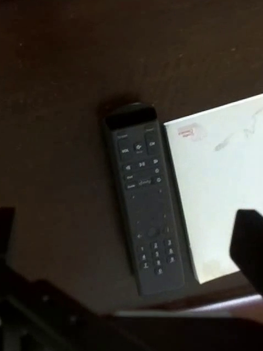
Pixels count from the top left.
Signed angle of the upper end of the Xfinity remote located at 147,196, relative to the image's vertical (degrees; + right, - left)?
-10
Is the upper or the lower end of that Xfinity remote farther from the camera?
Lower.
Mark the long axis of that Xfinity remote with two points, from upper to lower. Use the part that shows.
131,104 and 164,292
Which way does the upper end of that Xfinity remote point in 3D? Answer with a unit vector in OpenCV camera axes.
(-0.17, -0.92, -0.35)
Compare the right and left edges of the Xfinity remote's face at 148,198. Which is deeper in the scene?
Right.
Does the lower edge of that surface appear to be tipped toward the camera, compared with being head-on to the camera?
No.
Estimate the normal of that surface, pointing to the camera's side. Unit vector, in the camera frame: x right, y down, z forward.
(0.21, 0.32, -0.92)
